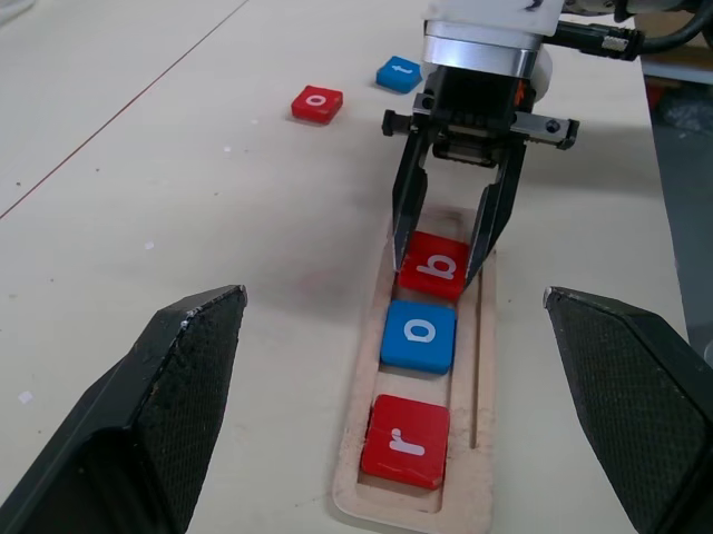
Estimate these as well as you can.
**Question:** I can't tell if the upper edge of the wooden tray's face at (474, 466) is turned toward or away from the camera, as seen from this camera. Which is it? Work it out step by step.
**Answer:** Normal (right, down, forward): (-0.03, -0.62, -0.79)
Result: away

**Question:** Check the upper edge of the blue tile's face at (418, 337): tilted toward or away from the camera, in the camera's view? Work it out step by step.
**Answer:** Normal (right, down, forward): (-0.02, -0.61, -0.79)
Result: away

